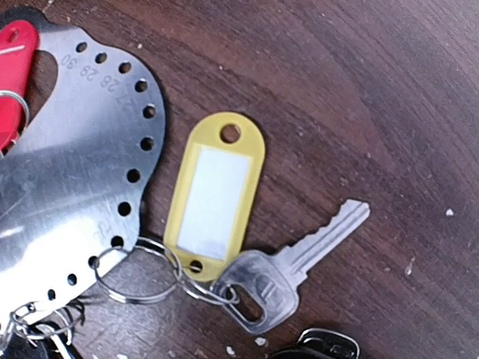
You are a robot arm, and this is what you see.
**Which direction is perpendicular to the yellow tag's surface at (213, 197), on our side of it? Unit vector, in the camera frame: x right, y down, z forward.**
x=0.02, y=-0.07, z=-1.00

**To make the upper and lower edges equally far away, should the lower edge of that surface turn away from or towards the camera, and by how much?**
Turn it 1 degree away from the camera

